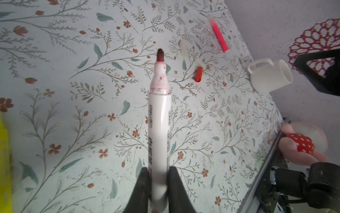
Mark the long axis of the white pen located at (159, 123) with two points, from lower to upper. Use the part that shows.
(158, 212) and (160, 48)

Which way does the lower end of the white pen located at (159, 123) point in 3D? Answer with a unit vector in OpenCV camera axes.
(-0.02, 0.99, 0.15)

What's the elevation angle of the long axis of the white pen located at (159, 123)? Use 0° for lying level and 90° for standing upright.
21°.

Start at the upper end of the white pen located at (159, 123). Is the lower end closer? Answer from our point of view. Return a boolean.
False

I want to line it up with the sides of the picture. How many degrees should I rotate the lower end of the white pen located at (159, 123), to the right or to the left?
Turn it 1° right.

